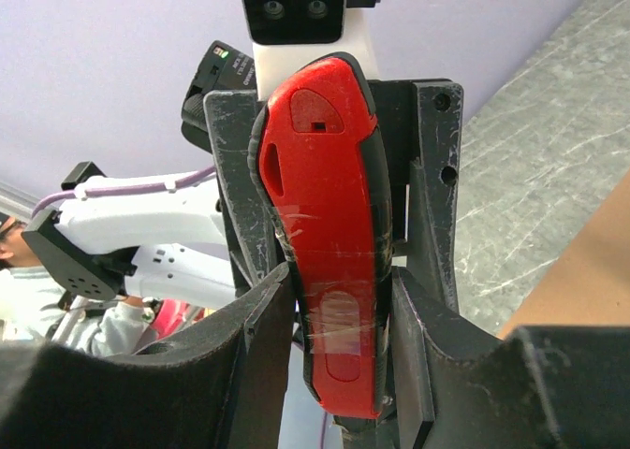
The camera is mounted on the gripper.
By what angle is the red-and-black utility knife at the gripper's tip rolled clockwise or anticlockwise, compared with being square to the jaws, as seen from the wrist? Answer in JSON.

{"direction": "anticlockwise", "degrees": 5}

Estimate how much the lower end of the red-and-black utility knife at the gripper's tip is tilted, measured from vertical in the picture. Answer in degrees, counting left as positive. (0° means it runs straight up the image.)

-8

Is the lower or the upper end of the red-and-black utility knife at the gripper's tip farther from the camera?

the lower end

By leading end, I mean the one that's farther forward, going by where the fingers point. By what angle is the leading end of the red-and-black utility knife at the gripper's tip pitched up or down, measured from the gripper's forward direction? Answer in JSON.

{"direction": "up", "degrees": 69}

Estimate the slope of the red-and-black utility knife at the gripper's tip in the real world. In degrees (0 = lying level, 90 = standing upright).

46°

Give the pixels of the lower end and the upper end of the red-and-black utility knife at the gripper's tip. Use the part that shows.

(358, 420) and (307, 56)

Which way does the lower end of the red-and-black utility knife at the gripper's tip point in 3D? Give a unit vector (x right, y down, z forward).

[0.14, 0.87, 0.47]

